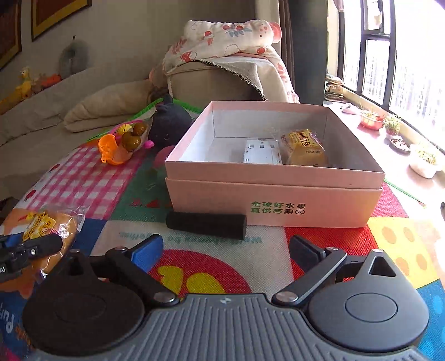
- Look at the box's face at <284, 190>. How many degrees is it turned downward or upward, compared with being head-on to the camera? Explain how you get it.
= Normal (right, down, forward): (-0.16, 0.53, -0.83)
Result: 35 degrees downward.
